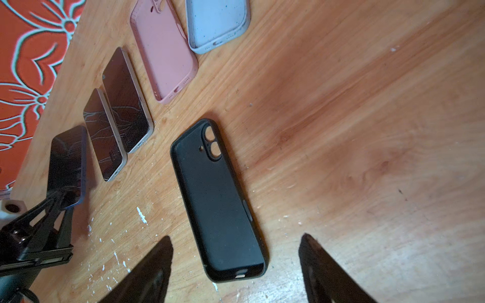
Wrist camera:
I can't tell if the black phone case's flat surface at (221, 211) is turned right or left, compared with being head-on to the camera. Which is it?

left

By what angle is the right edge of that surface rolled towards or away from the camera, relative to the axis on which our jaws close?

29 degrees towards the camera

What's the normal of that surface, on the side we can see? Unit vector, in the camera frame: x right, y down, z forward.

[-0.45, 0.02, -0.89]

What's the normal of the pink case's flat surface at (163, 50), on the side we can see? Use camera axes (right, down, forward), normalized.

[-0.47, 0.04, -0.88]

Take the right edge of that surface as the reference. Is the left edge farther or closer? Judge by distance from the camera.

farther

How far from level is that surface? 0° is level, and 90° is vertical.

2 degrees

